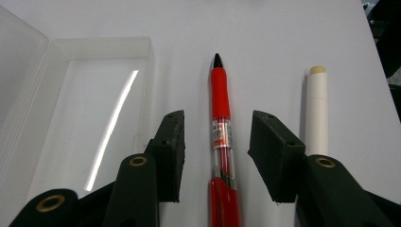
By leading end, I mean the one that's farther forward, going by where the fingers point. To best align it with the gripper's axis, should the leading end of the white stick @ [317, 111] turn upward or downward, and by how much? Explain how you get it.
Ends: upper [316, 66]; lower [316, 156]
Axis, lower to upper (right, down, forward): (0.21, -0.91, 0.36)
Fingers: (0.00, -0.32, 0.95)
Result: Turn it downward by 50°.
